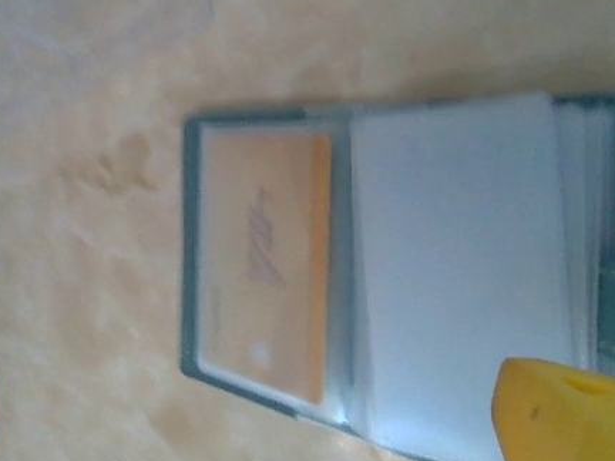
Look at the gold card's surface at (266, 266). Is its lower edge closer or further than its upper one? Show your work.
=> Normal (right, down, forward): [-0.58, 0.08, -0.81]
Result: further
